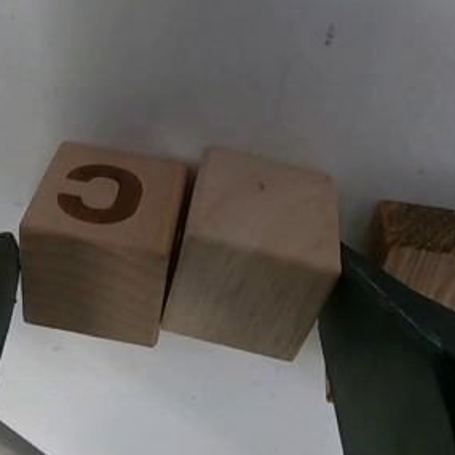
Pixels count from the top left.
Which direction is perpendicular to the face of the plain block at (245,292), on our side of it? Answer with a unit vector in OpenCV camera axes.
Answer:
(-0.10, 0.64, -0.76)
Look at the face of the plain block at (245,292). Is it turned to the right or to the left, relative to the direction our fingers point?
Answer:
left
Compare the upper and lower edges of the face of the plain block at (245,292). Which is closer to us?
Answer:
upper
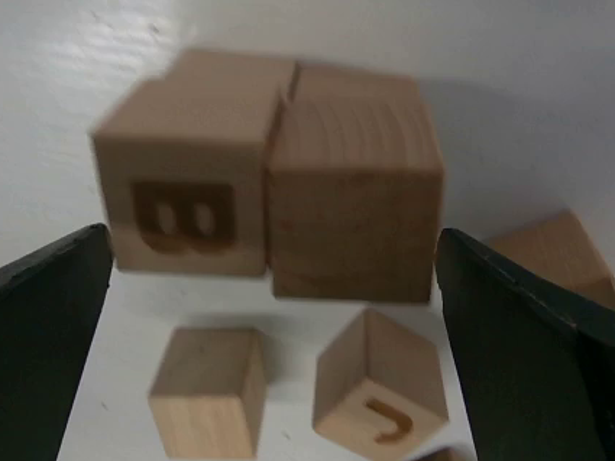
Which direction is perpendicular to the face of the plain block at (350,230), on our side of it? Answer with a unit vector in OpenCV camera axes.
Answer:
(-0.07, 0.56, -0.82)
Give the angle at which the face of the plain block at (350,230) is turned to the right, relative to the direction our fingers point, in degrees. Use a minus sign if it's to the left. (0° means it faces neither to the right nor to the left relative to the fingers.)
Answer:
-5
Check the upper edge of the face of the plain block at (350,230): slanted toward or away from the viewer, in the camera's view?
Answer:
toward
